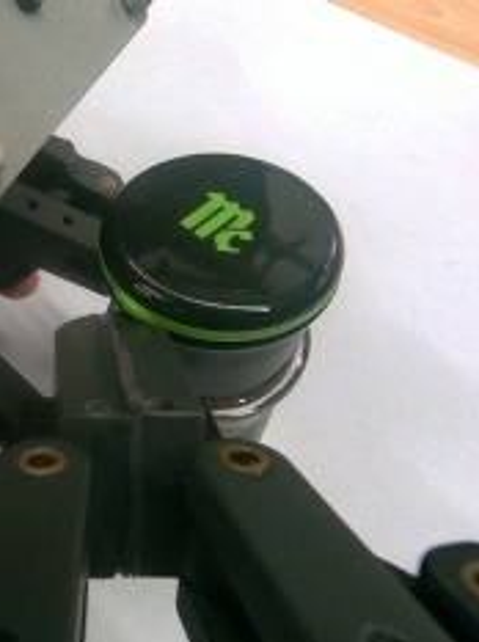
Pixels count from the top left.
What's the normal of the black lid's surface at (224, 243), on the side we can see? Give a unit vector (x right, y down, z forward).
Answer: (0.12, -0.54, -0.83)
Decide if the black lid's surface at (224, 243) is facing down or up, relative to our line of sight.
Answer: up
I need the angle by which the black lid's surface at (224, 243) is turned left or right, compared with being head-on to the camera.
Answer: 7° right
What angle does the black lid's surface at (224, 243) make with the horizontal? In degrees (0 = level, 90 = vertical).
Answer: 1°
